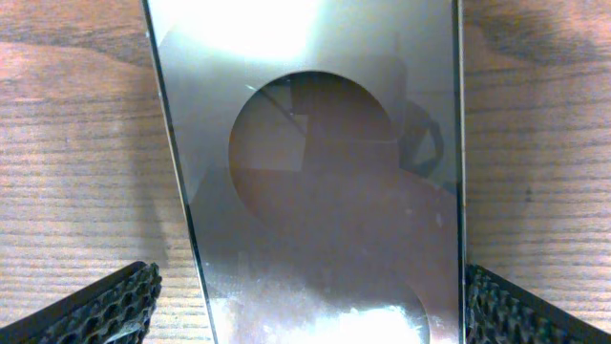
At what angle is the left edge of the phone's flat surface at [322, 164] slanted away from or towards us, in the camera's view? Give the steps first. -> Normal (right, down, forward): x=-0.07, y=0.21, z=-0.97
Result: 1 degree away from us
